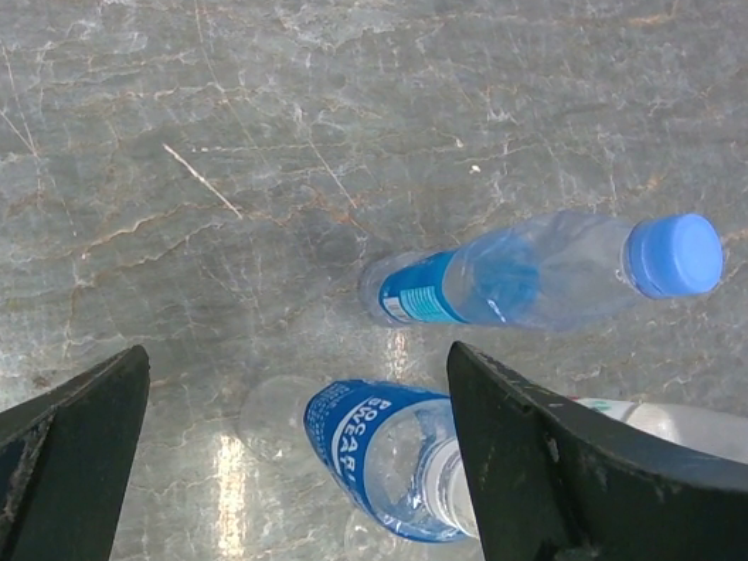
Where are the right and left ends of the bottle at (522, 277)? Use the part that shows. (722, 250) and (359, 298)
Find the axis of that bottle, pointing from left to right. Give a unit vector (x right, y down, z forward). [0.66, -0.11, -0.74]
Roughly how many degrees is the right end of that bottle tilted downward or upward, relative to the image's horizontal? 8° up.
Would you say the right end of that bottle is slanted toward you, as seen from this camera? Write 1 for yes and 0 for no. 1
